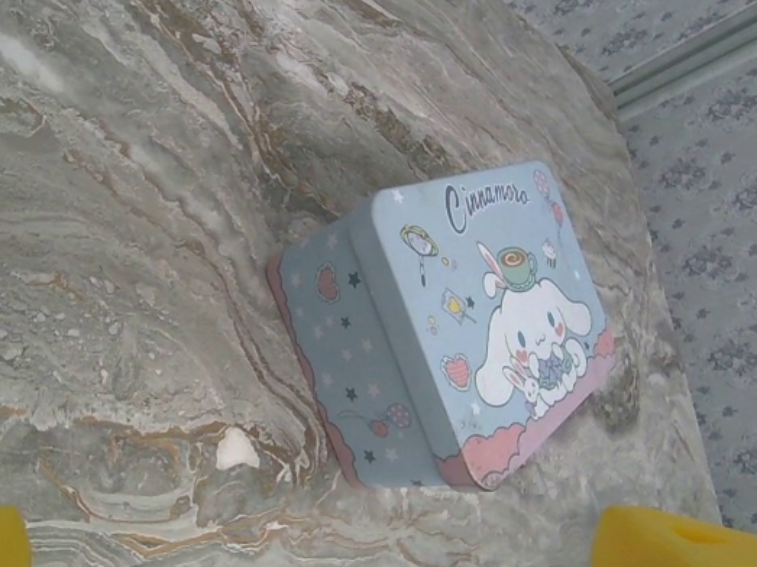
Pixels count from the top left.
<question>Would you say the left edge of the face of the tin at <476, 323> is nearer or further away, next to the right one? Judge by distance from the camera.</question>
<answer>nearer</answer>
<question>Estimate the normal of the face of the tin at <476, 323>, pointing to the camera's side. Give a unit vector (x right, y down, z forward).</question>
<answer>x=0.71, y=-0.29, z=-0.64</answer>
